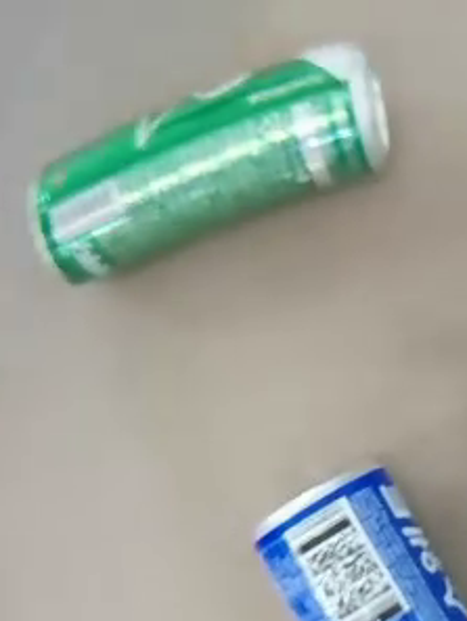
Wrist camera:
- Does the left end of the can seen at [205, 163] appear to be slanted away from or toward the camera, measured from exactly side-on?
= Away
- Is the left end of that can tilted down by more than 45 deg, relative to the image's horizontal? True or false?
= False
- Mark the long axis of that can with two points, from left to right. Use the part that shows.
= [36, 244] and [383, 101]
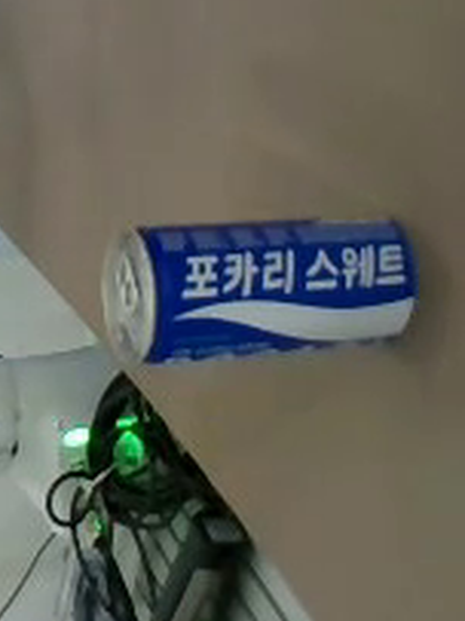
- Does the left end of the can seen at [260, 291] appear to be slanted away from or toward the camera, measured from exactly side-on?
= Toward
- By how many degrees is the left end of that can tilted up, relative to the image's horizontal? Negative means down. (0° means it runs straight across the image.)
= -4
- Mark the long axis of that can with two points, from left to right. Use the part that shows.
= [104, 302] and [414, 279]
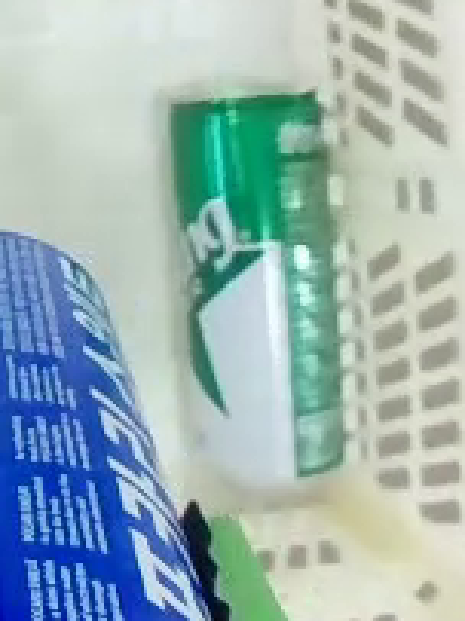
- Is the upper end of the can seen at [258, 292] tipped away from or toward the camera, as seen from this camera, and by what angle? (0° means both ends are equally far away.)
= Toward by 6 deg
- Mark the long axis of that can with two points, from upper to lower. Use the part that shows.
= [236, 96] and [274, 489]
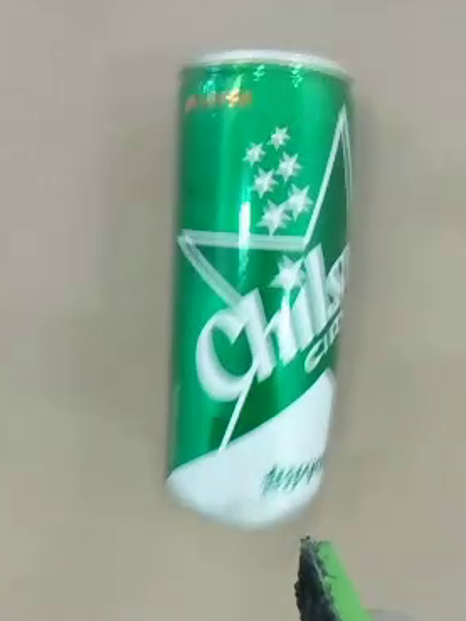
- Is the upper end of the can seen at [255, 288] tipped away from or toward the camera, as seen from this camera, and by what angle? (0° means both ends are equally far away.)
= Toward by 11 deg
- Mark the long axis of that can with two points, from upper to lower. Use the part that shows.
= [252, 51] and [247, 526]
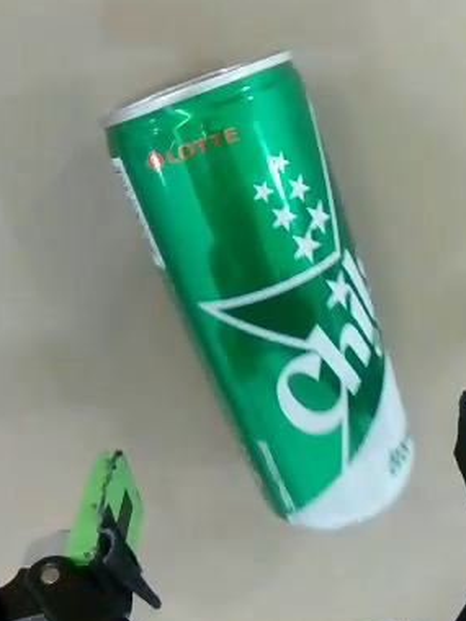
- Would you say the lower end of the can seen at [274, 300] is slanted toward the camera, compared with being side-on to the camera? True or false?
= False
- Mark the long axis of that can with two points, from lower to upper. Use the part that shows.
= [361, 520] and [185, 81]
